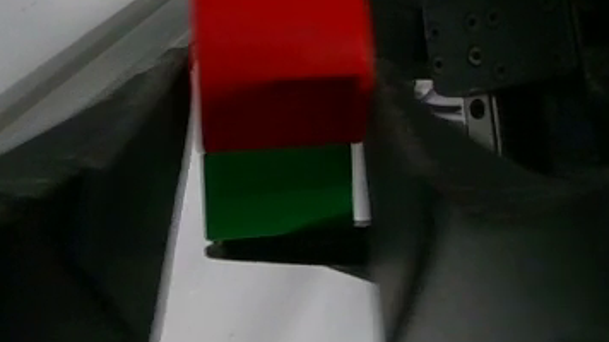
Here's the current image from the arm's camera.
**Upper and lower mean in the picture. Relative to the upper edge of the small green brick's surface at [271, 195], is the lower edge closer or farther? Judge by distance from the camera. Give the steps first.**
Normal (right, down, forward): (0.09, 0.53, -0.85)
Result: Farther.

